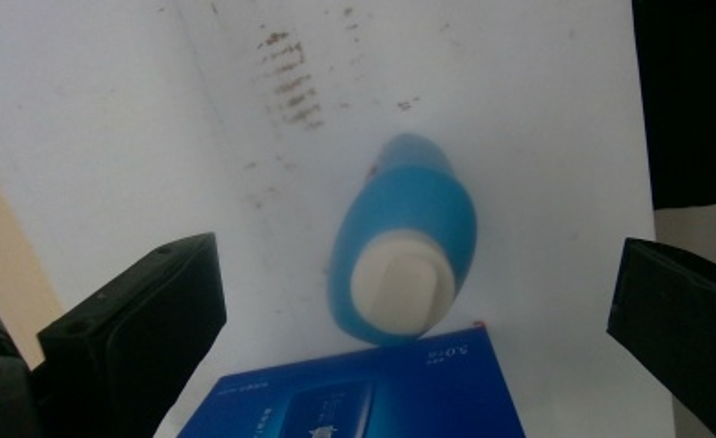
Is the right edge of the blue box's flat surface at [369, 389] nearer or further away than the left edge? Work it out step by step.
Normal (right, down, forward): [-0.26, -0.94, -0.22]
Result: nearer
